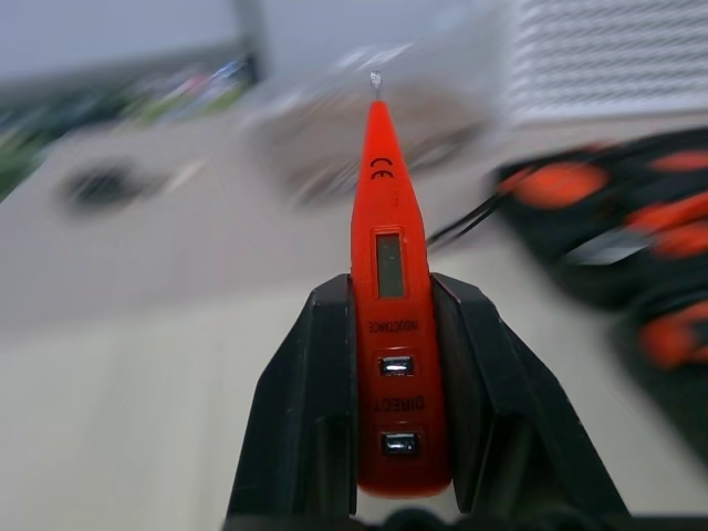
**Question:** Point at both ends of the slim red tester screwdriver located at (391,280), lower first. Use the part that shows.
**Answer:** (408,495) and (374,72)

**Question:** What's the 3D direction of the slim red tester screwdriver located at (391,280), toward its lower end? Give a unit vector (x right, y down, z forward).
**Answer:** [0.02, 0.85, -0.53]

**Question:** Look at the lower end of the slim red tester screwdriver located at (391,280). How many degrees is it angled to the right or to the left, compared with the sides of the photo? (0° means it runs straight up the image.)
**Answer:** To the right by 5°.

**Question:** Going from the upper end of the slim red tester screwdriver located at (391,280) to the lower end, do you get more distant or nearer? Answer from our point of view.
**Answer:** Nearer.

